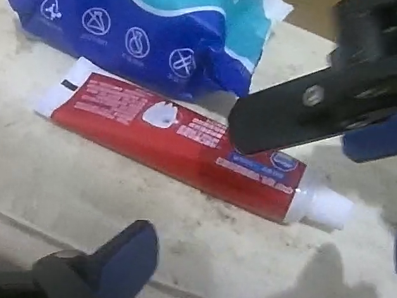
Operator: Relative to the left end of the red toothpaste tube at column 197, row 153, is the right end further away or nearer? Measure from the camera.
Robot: nearer
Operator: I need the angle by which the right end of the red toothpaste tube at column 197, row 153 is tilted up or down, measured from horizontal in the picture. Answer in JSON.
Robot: {"direction": "down", "degrees": 27}
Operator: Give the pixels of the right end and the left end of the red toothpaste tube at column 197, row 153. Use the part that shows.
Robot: column 344, row 224 and column 52, row 78
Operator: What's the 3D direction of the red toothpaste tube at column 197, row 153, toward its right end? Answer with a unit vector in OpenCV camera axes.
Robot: x=0.89, y=0.44, z=-0.14
